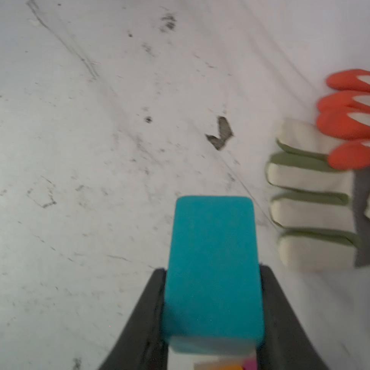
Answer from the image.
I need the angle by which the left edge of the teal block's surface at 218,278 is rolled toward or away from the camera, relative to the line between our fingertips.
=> 1° away from the camera.
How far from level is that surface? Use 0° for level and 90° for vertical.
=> 34°.
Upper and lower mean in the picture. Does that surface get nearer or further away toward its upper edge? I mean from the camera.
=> Further away.
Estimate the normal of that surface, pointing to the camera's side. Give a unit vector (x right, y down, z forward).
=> [-0.09, -0.52, -0.85]
